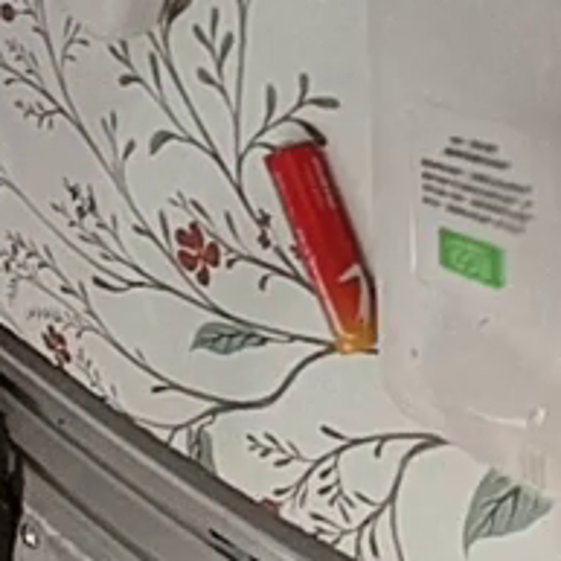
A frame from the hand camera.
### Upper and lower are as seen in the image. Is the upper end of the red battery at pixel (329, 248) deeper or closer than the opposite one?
Closer

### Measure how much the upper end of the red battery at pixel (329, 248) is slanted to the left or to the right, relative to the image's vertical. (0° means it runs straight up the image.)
To the left by 20°

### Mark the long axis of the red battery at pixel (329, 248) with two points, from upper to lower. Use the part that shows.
(291, 144) and (367, 352)

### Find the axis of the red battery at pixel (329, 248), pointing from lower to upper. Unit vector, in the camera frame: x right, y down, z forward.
(-0.33, -0.93, -0.17)

